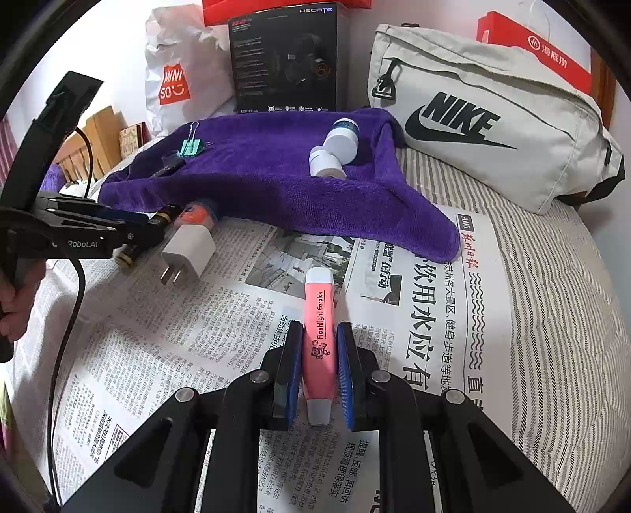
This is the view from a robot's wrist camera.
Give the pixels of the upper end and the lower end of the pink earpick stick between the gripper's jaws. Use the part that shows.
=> (318, 266) and (320, 425)
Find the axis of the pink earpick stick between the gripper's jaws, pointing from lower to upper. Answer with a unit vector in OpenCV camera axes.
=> x=0.00, y=-0.74, z=0.67
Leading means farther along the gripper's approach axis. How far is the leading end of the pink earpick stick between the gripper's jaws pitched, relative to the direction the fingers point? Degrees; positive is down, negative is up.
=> -36
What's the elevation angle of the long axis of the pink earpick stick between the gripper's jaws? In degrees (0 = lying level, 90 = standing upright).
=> 2 degrees
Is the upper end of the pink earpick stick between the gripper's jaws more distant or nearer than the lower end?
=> more distant
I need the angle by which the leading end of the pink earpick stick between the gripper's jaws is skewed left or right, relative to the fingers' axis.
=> 1 degree left
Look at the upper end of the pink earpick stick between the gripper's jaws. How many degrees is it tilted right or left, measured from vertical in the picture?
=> 1 degree left
